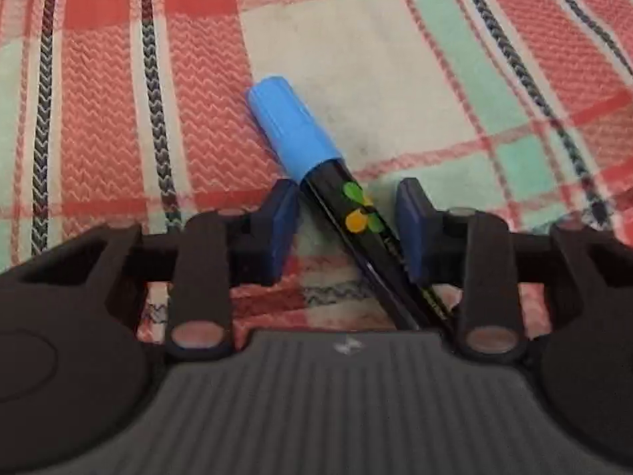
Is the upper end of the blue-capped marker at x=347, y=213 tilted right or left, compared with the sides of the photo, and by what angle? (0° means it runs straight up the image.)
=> left by 34 degrees
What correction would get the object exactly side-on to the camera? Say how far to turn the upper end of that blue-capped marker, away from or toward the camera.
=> turn it toward the camera by 23 degrees
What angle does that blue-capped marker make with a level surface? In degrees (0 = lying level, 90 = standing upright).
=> 8 degrees
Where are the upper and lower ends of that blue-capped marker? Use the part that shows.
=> x=261, y=80 and x=437, y=342
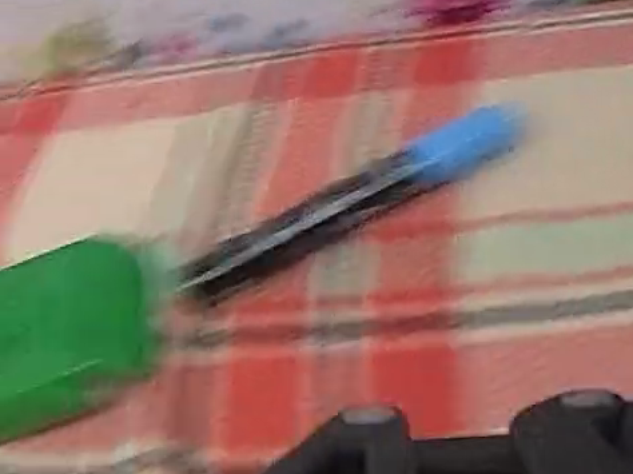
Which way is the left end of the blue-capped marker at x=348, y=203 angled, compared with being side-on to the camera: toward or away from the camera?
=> toward
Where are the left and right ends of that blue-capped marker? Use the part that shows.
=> x=182, y=294 and x=520, y=117
